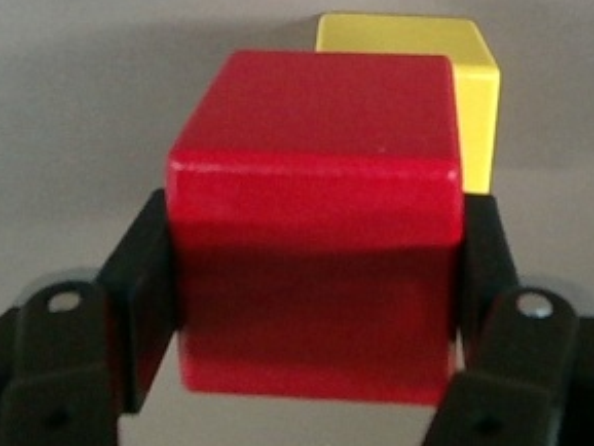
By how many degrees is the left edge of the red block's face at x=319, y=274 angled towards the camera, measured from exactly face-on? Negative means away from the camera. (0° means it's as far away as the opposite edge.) -8
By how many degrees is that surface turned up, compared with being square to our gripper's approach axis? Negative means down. -7
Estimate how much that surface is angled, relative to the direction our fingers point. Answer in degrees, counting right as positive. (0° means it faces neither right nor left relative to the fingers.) -3
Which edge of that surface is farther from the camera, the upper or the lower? lower
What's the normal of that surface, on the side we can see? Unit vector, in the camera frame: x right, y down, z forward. (-0.14, 0.50, -0.85)
